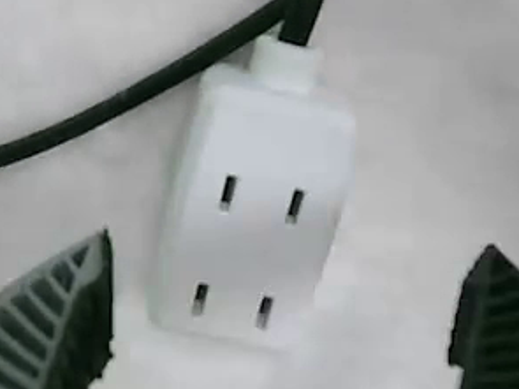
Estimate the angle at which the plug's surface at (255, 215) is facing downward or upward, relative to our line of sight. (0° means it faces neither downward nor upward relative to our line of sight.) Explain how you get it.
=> Normal (right, down, forward): x=0.09, y=0.49, z=-0.87
Result: down by 31 deg
